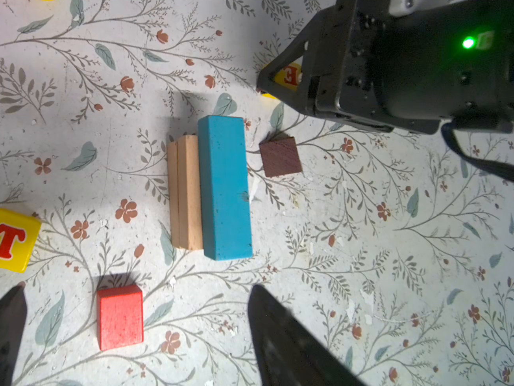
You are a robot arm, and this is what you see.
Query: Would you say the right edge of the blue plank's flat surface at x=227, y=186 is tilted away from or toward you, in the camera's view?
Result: Away.
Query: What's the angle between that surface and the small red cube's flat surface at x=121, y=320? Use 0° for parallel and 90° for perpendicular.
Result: 0°.
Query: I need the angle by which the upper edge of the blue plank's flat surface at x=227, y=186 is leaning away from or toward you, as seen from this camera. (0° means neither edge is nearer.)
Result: 3° away.
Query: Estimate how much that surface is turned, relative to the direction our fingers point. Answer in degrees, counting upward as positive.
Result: 36
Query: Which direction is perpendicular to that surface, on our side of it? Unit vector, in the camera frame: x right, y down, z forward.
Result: [0.65, -0.03, -0.76]
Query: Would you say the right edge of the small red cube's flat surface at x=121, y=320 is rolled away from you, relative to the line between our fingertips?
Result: Yes.
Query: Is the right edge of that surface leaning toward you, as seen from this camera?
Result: No.
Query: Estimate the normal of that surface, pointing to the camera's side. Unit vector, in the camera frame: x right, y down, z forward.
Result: [0.65, -0.02, -0.76]
